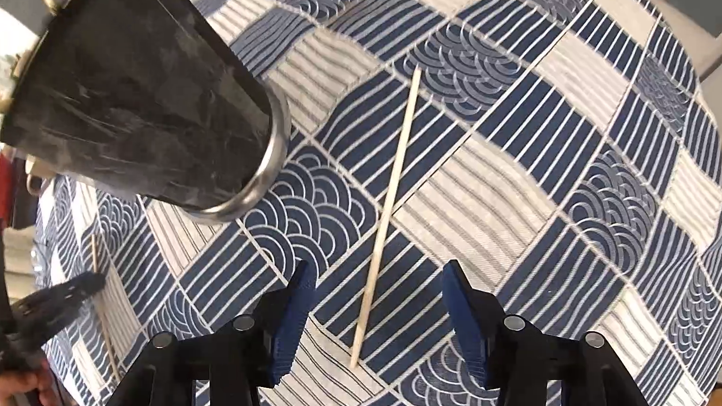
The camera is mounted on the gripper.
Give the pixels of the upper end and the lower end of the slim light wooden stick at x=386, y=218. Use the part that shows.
x=418, y=67 and x=350, y=368
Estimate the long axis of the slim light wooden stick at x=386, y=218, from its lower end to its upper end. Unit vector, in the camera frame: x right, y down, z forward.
[0.23, -0.96, 0.15]
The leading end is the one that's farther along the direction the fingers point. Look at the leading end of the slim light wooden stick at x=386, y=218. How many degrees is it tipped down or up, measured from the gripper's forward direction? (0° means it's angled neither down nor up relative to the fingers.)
64° up
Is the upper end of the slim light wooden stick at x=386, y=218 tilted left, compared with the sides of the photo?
No
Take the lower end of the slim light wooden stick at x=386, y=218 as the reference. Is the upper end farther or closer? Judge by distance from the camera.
Farther
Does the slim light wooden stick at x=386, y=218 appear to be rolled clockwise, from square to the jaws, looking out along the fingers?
Yes
